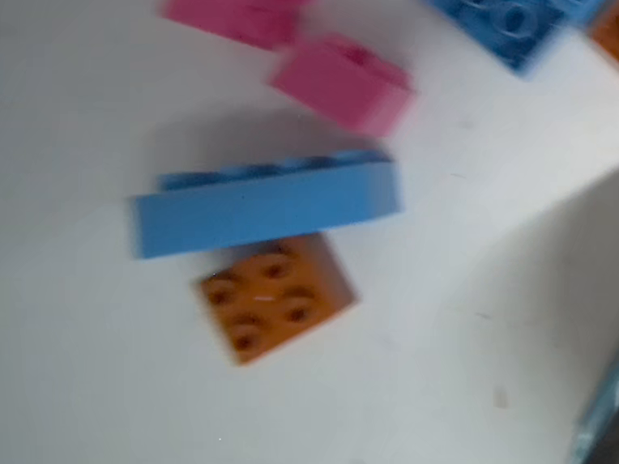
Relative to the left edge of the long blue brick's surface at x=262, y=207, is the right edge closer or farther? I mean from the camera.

Closer

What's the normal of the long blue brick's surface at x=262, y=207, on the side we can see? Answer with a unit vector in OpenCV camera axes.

(-0.37, 0.12, -0.92)

